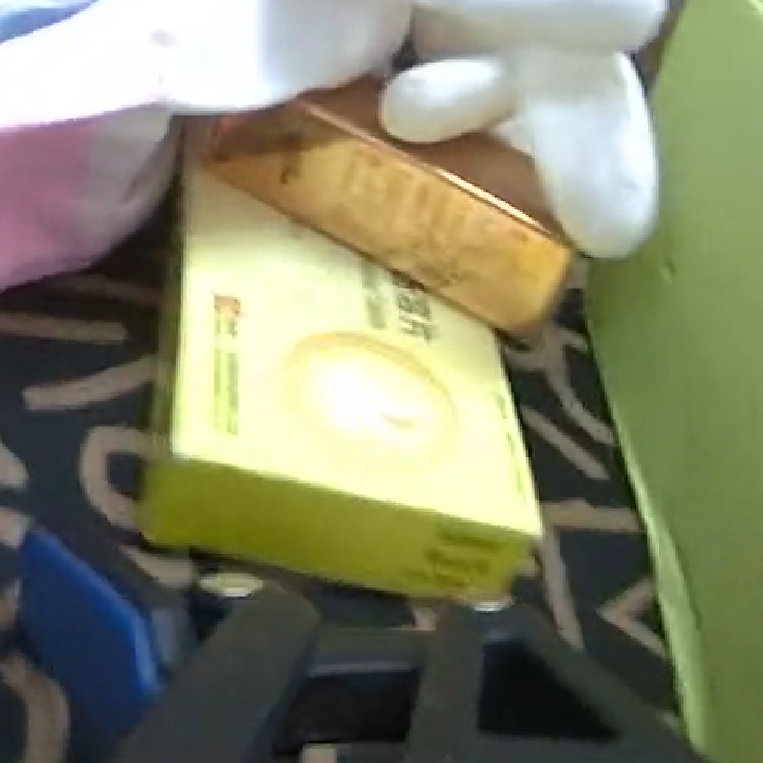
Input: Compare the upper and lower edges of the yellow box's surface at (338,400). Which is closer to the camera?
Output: Lower
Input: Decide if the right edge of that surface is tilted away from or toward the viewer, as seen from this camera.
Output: Away
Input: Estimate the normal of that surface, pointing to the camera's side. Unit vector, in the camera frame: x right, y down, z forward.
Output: x=0.38, y=-0.72, z=-0.58
